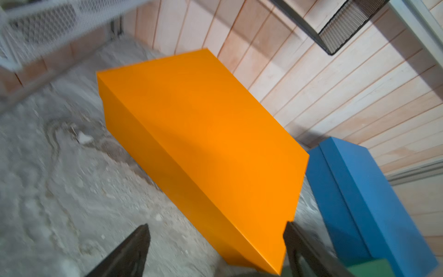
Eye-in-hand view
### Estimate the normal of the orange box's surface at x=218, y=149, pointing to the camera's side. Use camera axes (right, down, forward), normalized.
x=0.44, y=-0.50, z=-0.75

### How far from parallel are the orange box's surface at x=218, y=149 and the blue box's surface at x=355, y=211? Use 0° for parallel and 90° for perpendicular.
87°

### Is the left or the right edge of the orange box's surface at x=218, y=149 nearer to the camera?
The left edge

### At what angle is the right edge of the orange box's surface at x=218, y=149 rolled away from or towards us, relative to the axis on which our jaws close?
Away from us by 25°

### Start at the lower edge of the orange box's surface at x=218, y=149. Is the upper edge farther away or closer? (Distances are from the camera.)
Farther away

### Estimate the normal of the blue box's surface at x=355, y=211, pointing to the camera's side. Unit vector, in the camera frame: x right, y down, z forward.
x=-0.92, y=-0.18, z=-0.35

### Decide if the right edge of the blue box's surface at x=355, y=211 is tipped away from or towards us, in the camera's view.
Towards us

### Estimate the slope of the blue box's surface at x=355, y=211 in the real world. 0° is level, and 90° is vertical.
85°

